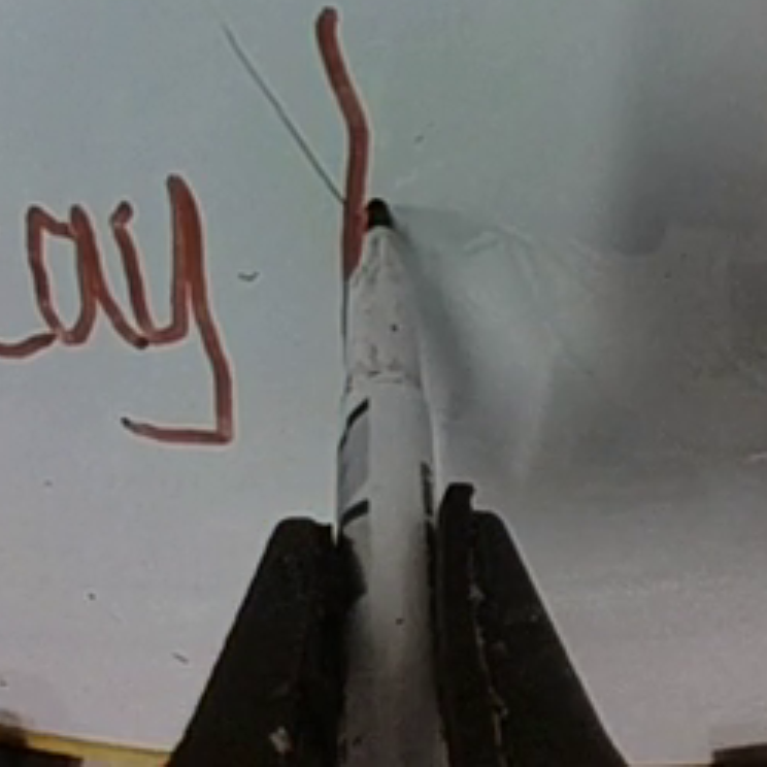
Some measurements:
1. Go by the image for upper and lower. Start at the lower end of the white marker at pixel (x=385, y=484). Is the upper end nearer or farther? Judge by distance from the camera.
Farther
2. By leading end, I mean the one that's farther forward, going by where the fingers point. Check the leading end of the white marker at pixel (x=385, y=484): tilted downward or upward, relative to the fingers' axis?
Down
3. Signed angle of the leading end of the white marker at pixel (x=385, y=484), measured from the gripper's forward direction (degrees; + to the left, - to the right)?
1
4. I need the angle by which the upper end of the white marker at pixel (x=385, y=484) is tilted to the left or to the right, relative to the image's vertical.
1° left
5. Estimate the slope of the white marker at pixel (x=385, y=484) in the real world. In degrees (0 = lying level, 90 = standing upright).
33°
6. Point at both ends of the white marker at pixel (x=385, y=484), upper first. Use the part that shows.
(x=378, y=202) and (x=392, y=766)
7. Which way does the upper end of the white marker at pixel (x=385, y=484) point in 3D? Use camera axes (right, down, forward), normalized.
x=-0.01, y=-0.54, z=0.84
